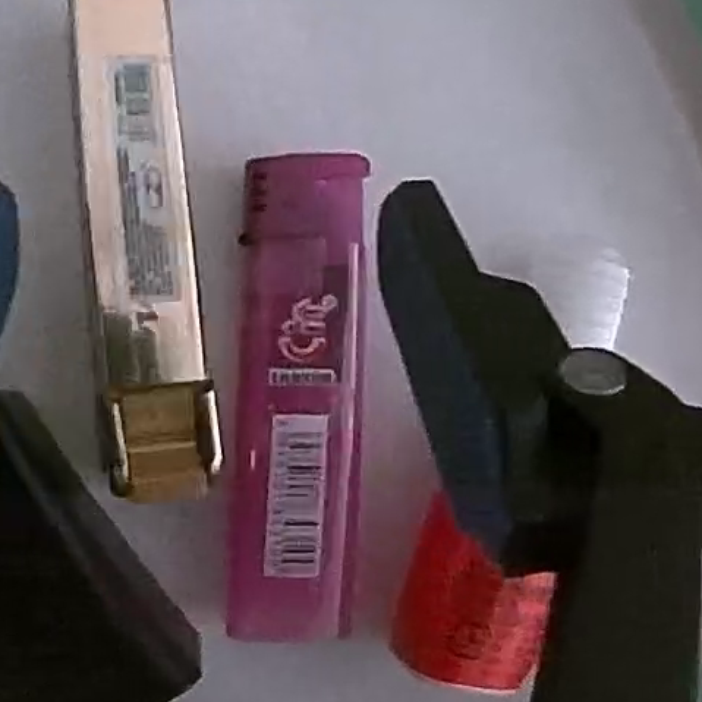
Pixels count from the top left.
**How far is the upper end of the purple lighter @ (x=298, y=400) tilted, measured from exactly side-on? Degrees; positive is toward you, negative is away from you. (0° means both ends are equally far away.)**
4

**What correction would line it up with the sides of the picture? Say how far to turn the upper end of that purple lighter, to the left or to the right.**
turn it 2° to the left

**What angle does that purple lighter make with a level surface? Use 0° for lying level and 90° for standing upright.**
1°

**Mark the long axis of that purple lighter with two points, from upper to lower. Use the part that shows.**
(x=301, y=153) and (x=288, y=643)

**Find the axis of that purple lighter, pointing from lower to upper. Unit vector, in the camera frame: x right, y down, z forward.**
x=0.00, y=-1.00, z=0.00

